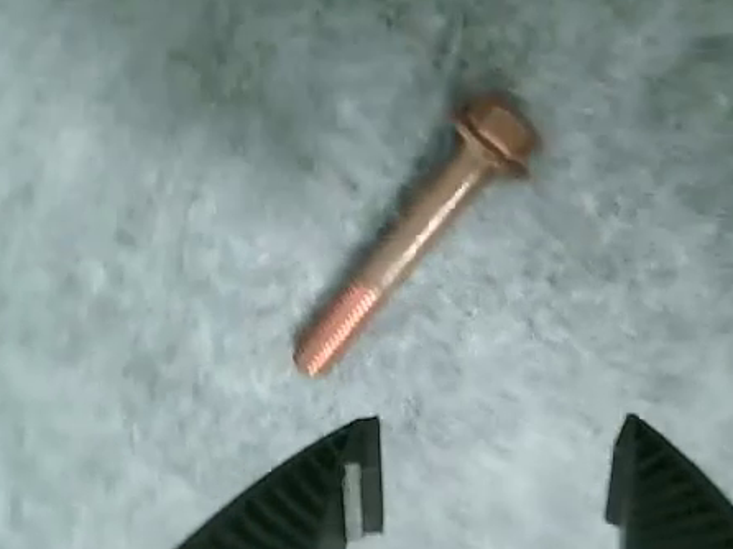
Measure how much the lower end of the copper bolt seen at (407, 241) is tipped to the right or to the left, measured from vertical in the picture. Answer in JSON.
{"direction": "left", "degrees": 39}
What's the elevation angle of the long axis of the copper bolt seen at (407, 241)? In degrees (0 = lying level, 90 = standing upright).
1 deg
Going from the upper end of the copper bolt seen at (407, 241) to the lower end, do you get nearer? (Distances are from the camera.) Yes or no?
no
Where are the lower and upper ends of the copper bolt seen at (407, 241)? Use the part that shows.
(301, 370) and (516, 108)
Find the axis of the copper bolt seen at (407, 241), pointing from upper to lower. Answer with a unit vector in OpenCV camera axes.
[-0.60, 0.74, 0.30]
